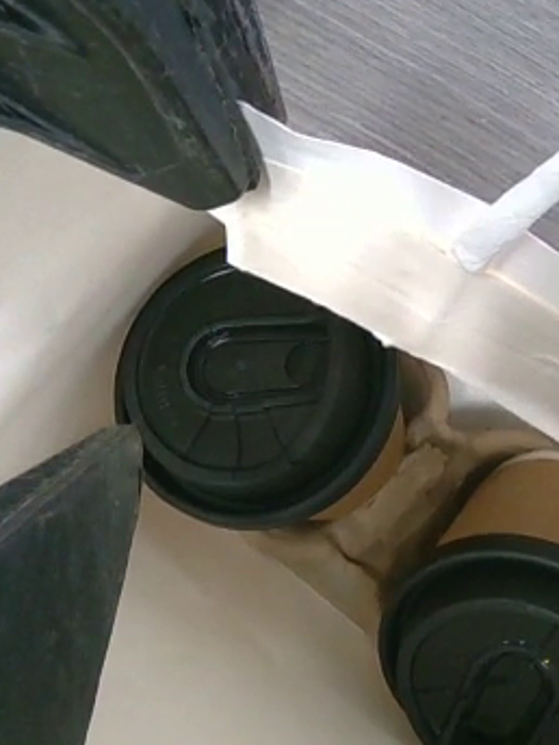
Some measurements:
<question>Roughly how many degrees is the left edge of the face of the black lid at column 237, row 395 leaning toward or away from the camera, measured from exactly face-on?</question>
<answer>8° away.</answer>
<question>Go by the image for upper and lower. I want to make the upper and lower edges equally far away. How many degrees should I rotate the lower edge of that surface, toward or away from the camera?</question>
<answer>Turn it 8° toward the camera.</answer>
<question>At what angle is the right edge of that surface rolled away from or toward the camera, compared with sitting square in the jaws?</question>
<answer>0°.</answer>
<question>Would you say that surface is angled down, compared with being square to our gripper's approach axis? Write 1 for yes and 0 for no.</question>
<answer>0</answer>
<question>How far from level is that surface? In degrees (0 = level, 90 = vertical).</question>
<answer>7°.</answer>
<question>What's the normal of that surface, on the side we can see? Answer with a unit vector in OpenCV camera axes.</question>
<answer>(-0.10, 0.11, -0.99)</answer>
